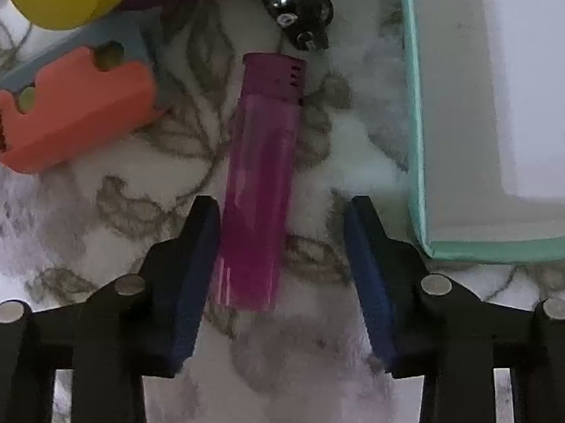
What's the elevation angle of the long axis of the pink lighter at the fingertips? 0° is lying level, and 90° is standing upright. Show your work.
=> Ends: upper (276, 53); lower (241, 309)
Axis, lower to upper (right, down, forward): (0.13, -0.99, -0.07)
Up: (-0.14, 0.09, -0.99)
Result: 2 degrees
